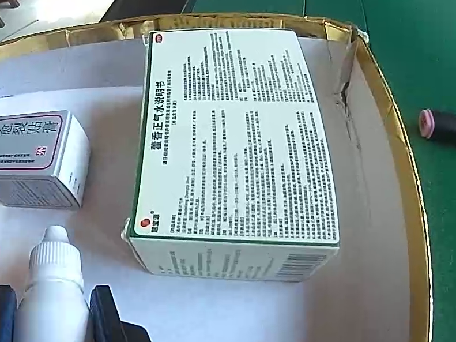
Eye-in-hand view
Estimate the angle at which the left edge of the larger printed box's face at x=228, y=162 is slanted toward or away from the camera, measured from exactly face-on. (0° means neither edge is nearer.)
Toward the camera by 3°.

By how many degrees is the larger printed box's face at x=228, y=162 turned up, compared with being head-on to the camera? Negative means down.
32

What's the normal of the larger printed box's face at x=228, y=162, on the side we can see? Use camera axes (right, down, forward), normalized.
(0.04, -0.50, -0.86)

